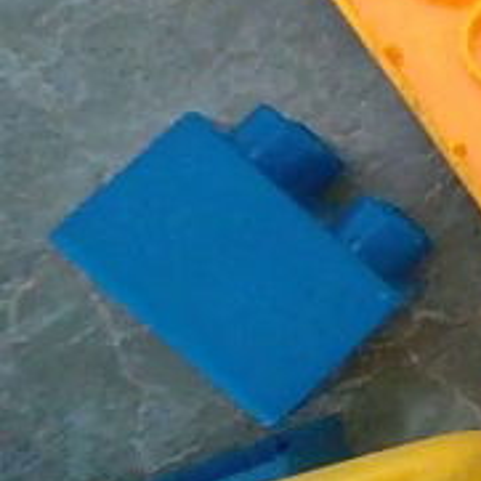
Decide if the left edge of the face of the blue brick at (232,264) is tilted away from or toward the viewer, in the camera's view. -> Away from the viewer
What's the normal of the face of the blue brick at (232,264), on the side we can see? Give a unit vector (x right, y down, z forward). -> [-0.24, -0.01, -0.97]
